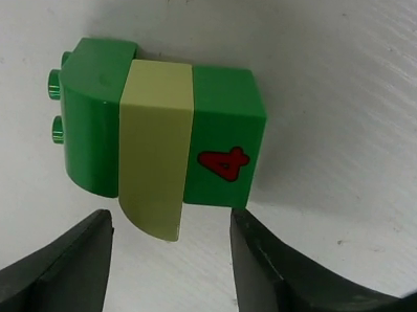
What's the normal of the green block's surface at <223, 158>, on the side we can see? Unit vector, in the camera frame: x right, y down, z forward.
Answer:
(0.03, 0.53, -0.85)
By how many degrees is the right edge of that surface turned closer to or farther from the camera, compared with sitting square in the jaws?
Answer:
1° closer.
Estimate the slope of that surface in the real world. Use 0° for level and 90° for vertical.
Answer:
21°.
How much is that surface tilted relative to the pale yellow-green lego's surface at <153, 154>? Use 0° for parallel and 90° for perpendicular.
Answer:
2°.
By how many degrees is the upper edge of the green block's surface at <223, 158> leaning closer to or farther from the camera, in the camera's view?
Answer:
33° closer.
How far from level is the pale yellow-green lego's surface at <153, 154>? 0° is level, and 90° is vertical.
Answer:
20°.
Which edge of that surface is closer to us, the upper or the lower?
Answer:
Upper.
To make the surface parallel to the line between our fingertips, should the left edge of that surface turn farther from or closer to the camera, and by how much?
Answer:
Turn it 2° closer to the camera.
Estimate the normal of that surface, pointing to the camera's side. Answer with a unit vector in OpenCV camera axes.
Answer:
(0.02, 0.51, -0.86)
